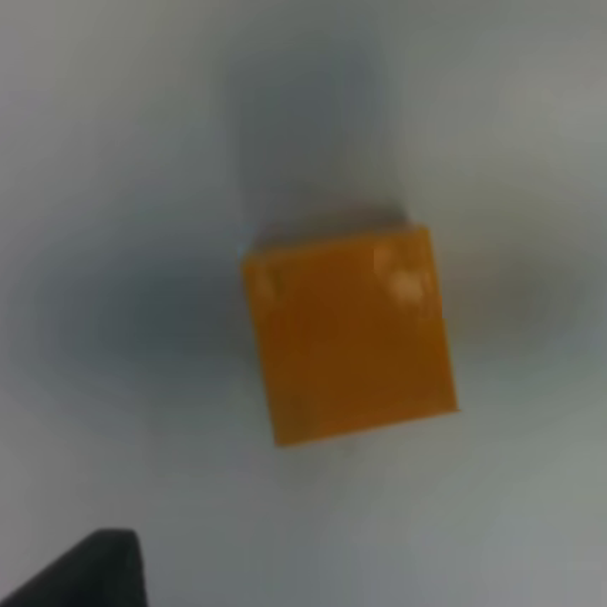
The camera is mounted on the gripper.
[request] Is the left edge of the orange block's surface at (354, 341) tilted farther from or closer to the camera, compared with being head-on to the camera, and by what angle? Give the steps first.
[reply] Normal (right, down, forward): (-0.08, 0.11, -0.99)
Result: Farther from the camera by 1°.
